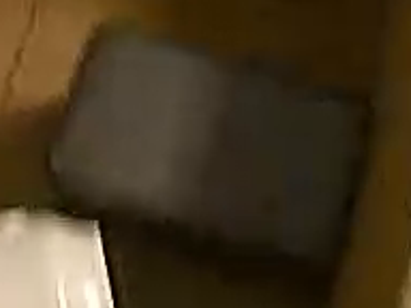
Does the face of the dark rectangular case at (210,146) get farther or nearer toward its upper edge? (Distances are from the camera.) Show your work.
Normal (right, down, forward): [0.05, -0.32, -0.95]
Result: farther
